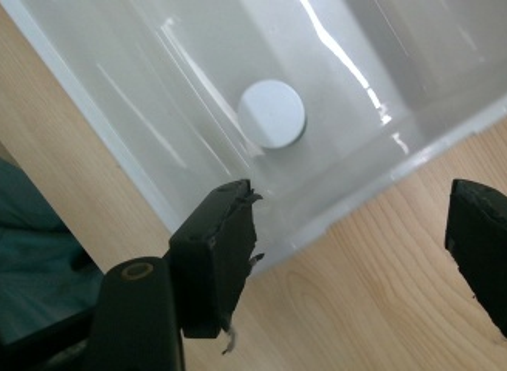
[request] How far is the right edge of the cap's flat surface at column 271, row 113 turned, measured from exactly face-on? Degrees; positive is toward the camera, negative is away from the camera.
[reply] 11
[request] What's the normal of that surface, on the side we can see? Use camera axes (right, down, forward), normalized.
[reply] x=-0.24, y=0.08, z=-0.97
